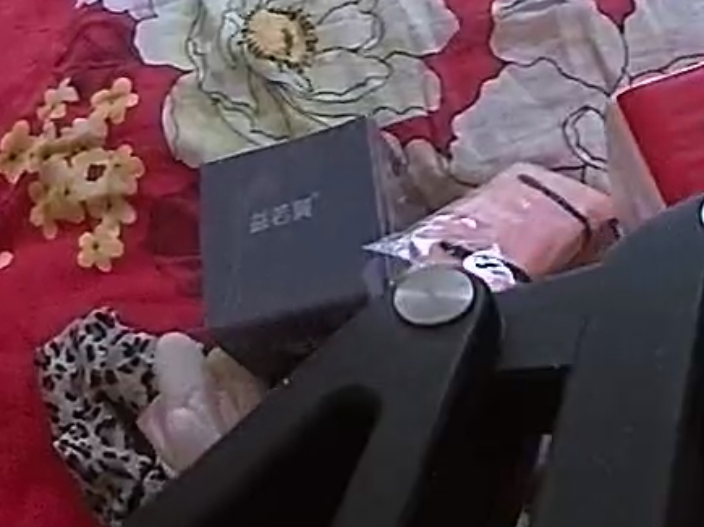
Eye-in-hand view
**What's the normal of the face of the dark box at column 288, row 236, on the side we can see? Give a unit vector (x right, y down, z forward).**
(-0.45, -0.47, -0.76)

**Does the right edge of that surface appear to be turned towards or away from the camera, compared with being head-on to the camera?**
towards the camera

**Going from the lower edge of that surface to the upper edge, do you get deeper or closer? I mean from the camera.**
deeper

